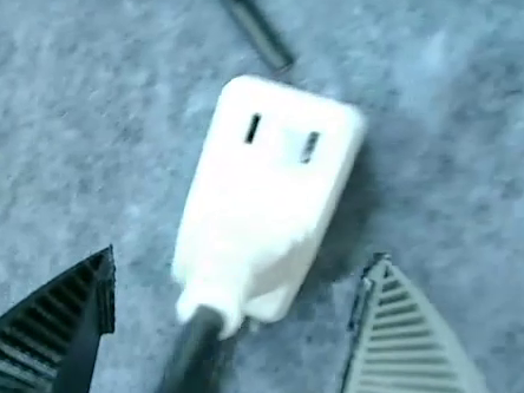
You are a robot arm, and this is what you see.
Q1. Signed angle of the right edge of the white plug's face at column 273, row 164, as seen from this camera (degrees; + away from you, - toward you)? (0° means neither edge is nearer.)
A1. -5

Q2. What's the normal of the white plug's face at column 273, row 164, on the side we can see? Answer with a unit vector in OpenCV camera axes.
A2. [-0.11, 0.11, -0.99]

